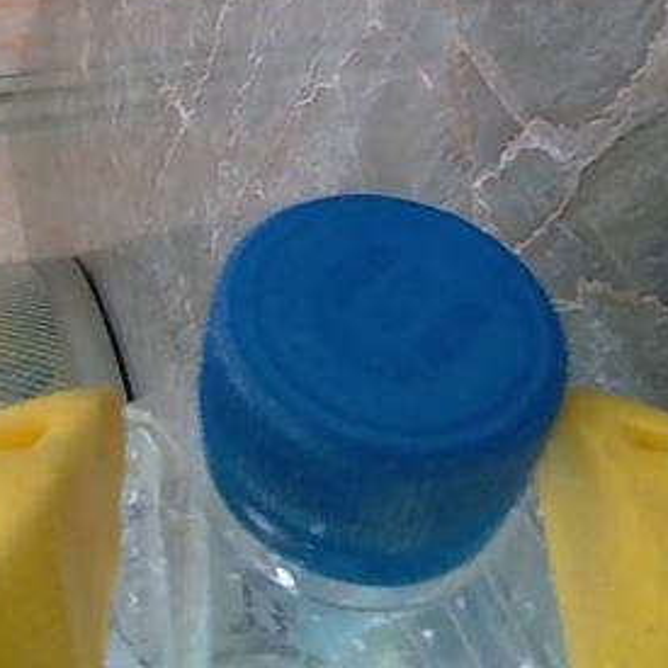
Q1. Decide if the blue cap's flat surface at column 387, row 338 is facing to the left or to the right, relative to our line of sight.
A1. Right

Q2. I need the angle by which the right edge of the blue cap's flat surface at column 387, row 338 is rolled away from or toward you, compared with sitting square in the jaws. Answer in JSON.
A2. {"direction": "away", "degrees": 6}

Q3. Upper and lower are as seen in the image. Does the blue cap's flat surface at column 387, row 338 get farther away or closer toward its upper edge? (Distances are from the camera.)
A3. Farther away

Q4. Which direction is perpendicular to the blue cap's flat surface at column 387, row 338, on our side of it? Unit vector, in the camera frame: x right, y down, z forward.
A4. x=0.10, y=-0.56, z=-0.82

